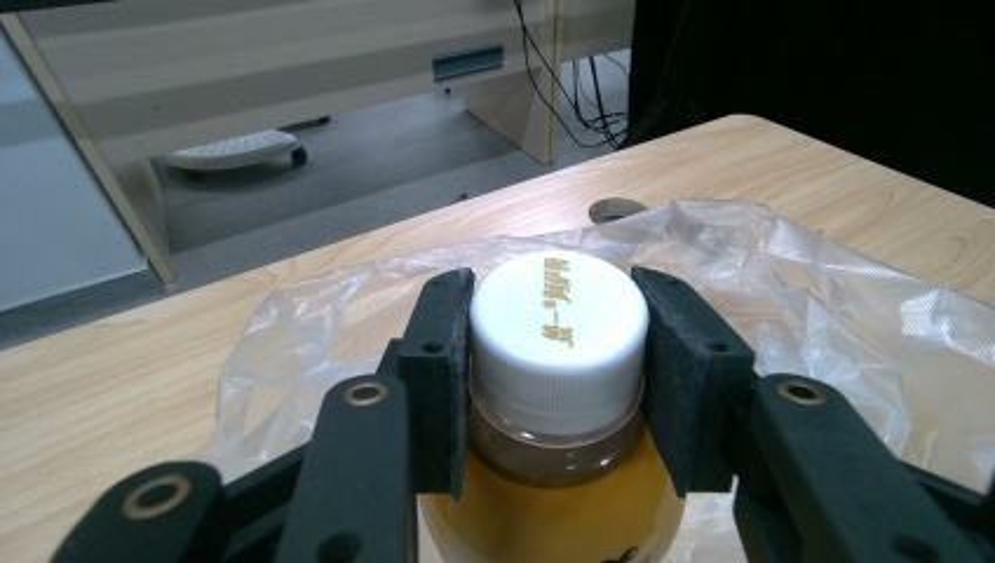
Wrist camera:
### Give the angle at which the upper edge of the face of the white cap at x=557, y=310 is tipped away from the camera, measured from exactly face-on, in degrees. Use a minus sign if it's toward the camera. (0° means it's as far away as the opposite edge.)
49

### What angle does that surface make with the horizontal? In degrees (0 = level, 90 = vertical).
2°.

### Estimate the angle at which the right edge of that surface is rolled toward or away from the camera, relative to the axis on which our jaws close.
Toward by 1°.

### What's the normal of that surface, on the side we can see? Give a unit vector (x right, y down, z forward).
[-0.02, -0.79, -0.62]

